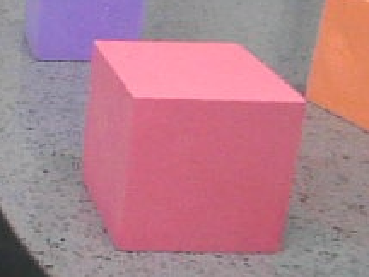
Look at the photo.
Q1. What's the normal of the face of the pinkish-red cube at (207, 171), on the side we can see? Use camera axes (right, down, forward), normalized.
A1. [0.28, 0.43, -0.86]

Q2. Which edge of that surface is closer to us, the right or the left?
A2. Left.

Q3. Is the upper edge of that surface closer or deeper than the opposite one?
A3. Closer.

